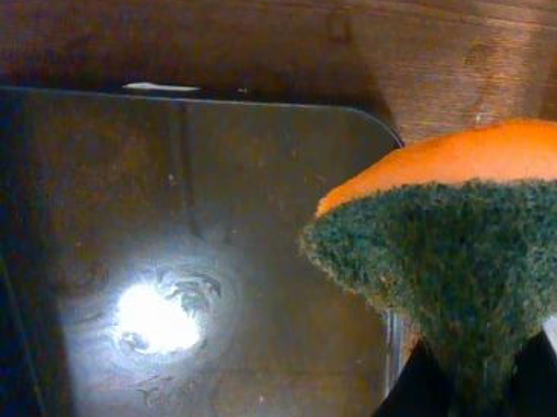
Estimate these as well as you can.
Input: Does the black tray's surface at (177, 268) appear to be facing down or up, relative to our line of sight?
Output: down
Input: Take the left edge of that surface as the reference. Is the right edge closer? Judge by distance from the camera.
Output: yes
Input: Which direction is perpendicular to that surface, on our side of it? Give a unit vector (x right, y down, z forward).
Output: [-0.28, 0.44, -0.85]
